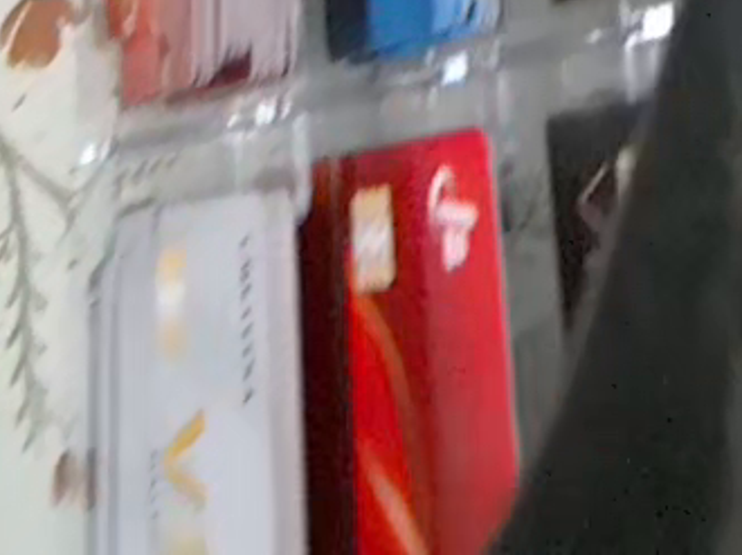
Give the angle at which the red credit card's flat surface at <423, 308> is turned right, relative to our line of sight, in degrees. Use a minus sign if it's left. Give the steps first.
Normal (right, down, forward): [-0.74, 0.27, -0.62]
Result: -48

